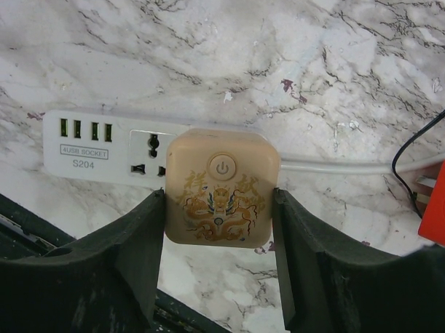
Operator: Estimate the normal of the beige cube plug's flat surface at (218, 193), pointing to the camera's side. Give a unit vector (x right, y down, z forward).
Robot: [-0.01, 0.15, -0.99]
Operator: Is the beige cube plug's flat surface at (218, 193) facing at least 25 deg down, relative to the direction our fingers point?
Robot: No
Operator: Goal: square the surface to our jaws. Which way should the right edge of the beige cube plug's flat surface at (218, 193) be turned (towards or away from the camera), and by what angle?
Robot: Turn it towards the camera by 2 deg
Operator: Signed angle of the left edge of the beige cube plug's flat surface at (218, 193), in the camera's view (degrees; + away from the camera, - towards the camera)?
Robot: 1
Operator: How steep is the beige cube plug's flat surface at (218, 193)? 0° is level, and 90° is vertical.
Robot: 5 deg
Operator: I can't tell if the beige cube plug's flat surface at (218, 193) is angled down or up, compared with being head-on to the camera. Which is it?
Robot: Down
